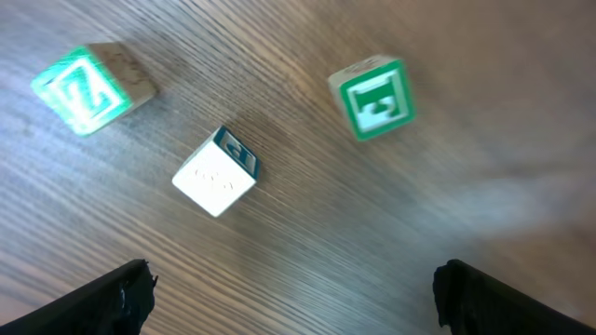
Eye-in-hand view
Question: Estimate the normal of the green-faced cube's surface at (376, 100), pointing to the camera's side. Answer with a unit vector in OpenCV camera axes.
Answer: (0.03, 0.41, -0.91)

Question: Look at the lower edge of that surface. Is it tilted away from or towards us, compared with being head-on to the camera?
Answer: away

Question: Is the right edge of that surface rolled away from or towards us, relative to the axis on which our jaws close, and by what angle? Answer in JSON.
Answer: {"direction": "away", "degrees": 2}

